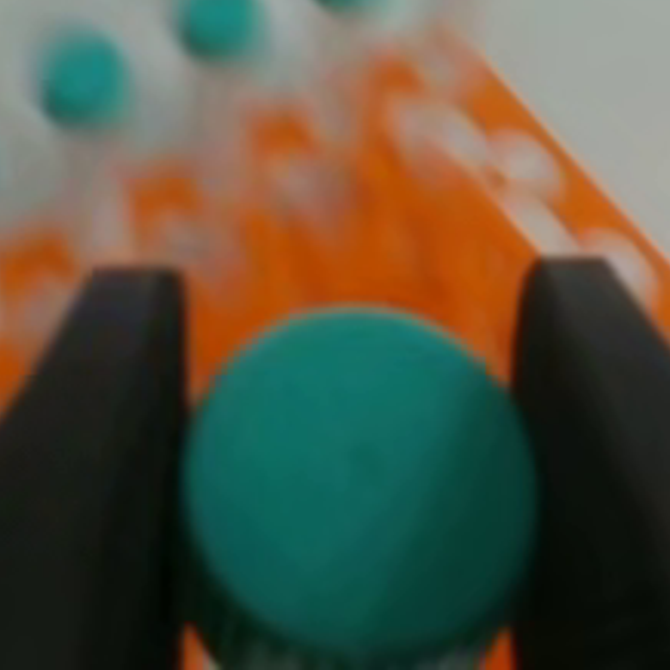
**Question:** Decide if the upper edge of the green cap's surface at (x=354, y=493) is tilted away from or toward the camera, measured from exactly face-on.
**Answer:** away

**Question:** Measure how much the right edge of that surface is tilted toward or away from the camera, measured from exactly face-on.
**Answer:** 9 degrees away

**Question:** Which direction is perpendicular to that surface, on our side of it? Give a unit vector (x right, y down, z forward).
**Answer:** (0.13, -0.58, -0.80)

